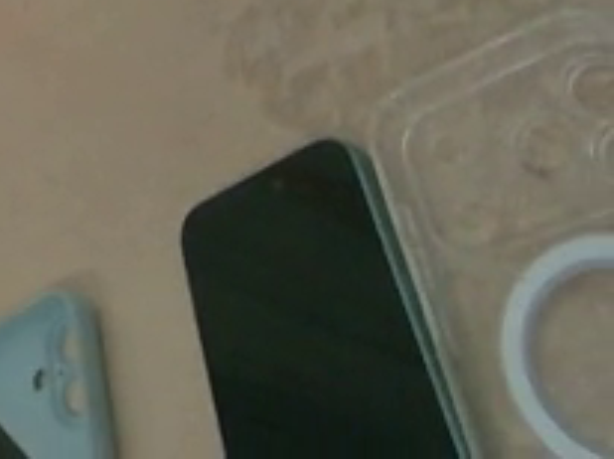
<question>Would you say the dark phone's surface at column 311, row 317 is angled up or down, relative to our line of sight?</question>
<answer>up</answer>
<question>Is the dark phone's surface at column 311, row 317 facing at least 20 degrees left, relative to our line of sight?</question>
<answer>yes</answer>
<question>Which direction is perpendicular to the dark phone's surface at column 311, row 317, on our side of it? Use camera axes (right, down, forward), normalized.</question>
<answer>[-0.64, -0.31, -0.71]</answer>
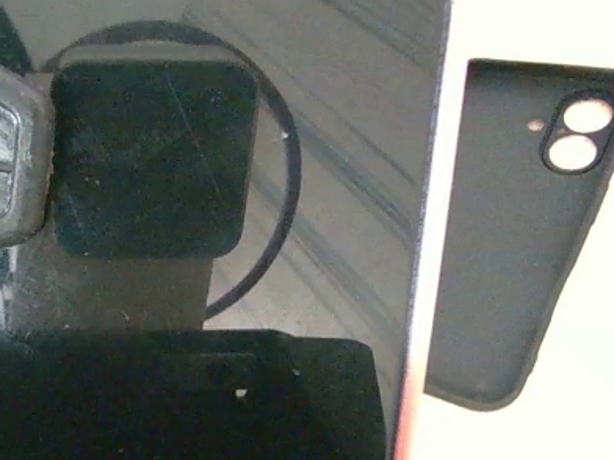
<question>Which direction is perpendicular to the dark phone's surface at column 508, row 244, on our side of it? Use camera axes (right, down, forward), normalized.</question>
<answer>[-0.10, -0.44, -0.89]</answer>
